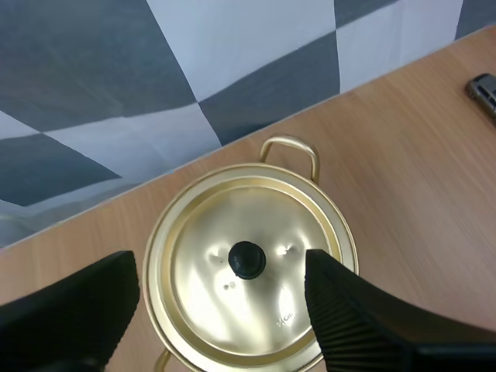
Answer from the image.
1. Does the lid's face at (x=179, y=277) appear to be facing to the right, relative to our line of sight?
No
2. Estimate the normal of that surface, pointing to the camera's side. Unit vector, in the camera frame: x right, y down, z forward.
(-0.13, -0.34, -0.93)
